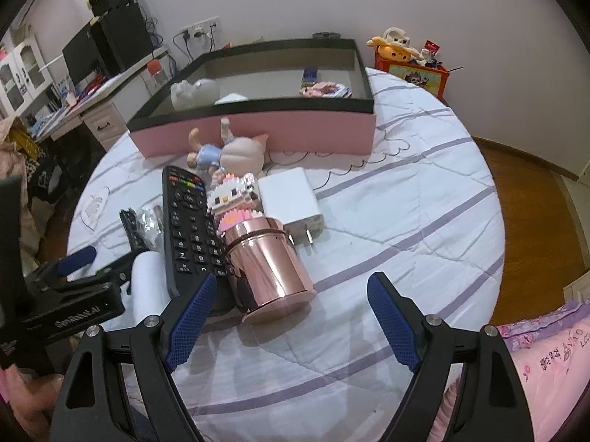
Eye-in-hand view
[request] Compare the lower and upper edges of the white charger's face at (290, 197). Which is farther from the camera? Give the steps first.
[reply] Normal (right, down, forward): x=-0.12, y=-0.51, z=-0.85
Result: Upper.
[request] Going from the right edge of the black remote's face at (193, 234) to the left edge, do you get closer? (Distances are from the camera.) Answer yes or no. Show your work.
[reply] Normal (right, down, forward): x=0.55, y=-0.72, z=-0.42
Result: Yes.
